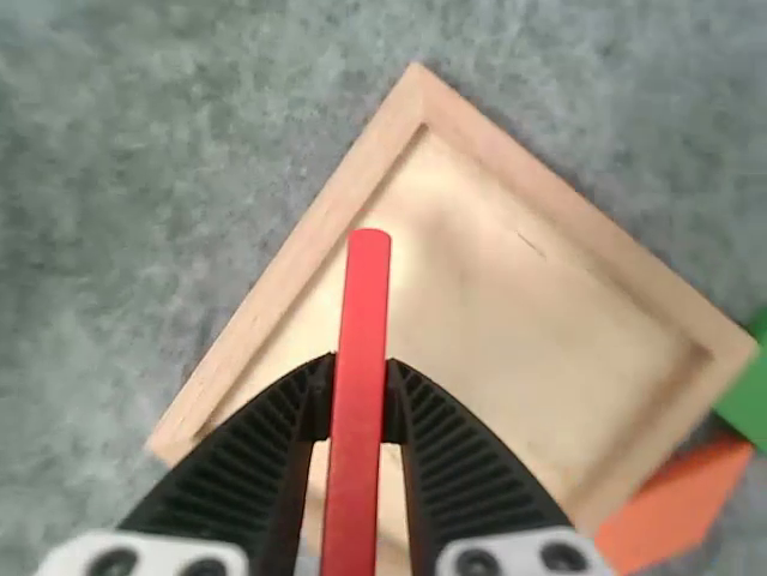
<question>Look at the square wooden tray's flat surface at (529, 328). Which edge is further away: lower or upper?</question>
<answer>Lower.</answer>
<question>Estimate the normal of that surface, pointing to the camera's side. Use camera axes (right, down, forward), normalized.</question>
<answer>(0.03, 0.29, -0.96)</answer>
